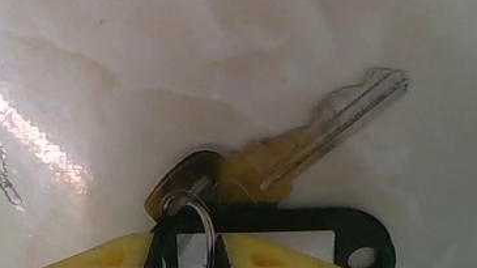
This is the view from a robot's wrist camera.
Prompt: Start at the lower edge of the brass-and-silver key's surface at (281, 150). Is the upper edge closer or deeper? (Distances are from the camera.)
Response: closer

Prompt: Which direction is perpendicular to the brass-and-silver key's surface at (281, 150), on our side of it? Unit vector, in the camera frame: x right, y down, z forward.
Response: (0.03, 0.35, -0.94)

